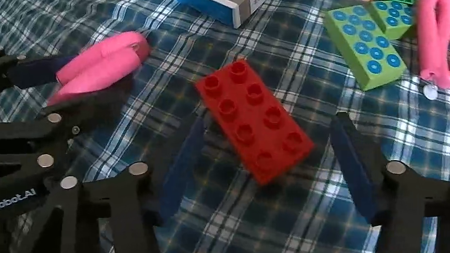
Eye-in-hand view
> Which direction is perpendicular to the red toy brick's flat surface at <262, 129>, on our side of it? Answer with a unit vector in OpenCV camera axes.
x=-0.18, y=-0.33, z=-0.93
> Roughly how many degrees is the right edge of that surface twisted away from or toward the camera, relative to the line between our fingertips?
toward the camera by 2 degrees
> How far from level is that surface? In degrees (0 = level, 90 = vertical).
3 degrees
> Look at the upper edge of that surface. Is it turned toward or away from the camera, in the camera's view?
away from the camera
